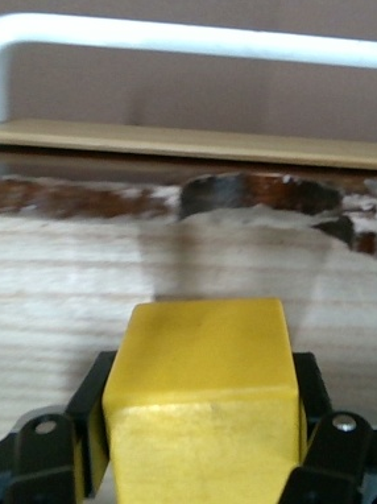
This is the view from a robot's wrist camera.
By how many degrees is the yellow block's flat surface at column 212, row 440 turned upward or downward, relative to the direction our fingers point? downward by 6 degrees
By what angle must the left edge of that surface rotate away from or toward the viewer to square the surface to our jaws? turn it away from the viewer by 2 degrees
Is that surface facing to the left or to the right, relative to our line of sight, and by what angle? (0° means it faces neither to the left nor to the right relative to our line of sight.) 0 degrees
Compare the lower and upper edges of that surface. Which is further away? the lower edge
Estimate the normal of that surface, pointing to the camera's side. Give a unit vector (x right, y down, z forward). x=-0.05, y=0.34, z=-0.94
